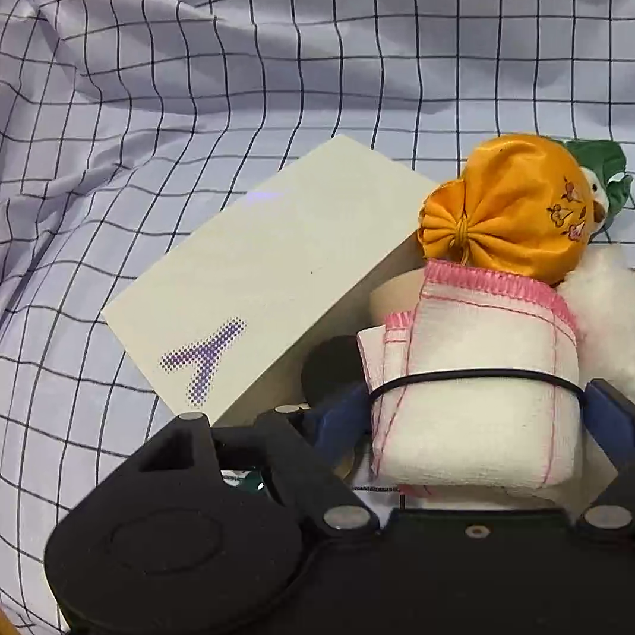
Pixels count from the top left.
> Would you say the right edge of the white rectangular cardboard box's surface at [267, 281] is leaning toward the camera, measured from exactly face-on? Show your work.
Normal (right, down, forward): x=-0.14, y=-0.55, z=-0.82
Result: yes
